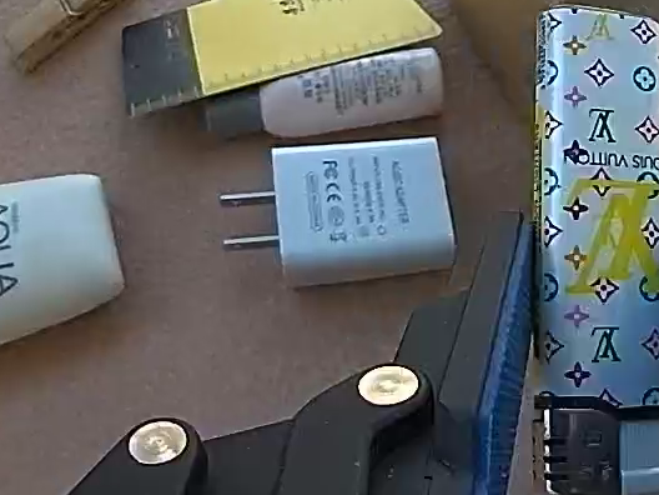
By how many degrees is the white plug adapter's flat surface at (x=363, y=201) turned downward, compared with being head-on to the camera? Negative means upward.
-20
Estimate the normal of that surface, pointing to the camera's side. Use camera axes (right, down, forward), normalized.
[-0.02, -0.29, -0.96]
